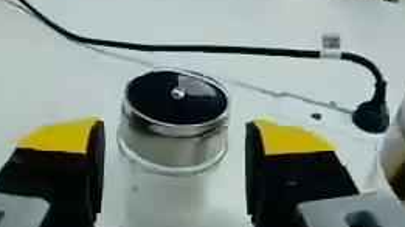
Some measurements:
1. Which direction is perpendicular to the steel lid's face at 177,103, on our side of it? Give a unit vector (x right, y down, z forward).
(0.11, -0.77, -0.63)
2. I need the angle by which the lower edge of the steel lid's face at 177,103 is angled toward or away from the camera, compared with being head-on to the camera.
52 deg toward the camera
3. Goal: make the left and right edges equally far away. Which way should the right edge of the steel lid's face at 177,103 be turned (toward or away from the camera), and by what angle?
turn it 7 deg toward the camera
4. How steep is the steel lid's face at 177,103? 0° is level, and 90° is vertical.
4 deg
